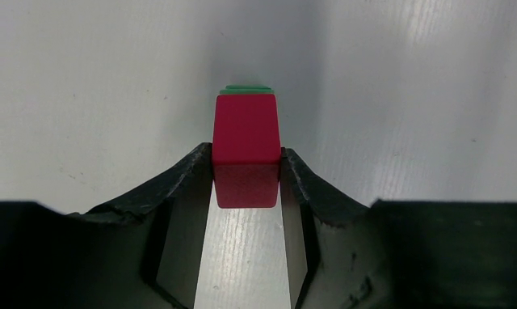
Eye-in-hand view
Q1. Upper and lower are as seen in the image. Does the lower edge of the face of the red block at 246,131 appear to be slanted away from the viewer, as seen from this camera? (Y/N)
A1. N

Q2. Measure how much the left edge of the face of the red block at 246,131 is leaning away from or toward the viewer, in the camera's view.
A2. 0 degrees

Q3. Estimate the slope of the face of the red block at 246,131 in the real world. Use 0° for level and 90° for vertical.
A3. 45 degrees

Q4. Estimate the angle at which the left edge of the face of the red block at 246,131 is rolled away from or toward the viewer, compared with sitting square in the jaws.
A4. toward by 2 degrees

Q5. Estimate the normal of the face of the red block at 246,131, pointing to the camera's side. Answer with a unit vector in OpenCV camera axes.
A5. x=0.03, y=-0.56, z=-0.83

